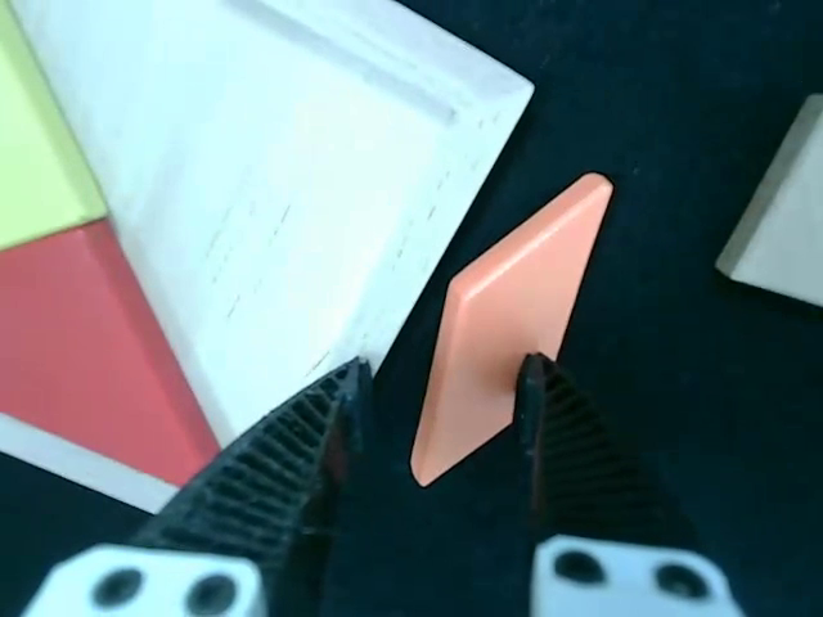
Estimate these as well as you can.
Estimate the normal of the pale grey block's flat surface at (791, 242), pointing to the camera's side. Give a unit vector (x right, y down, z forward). x=-0.06, y=0.36, z=-0.93
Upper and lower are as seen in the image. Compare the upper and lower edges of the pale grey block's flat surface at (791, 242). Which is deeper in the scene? lower
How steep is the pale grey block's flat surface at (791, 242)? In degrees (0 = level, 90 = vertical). 4 degrees
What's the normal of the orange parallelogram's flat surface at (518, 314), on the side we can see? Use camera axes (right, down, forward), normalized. x=0.25, y=0.46, z=-0.85
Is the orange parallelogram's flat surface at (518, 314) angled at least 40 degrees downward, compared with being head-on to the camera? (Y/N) N
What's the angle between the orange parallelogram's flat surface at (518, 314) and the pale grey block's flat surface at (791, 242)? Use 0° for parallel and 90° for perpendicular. 19 degrees
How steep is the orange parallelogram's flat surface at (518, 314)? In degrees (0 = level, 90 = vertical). 15 degrees
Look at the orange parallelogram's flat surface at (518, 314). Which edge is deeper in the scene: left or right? right
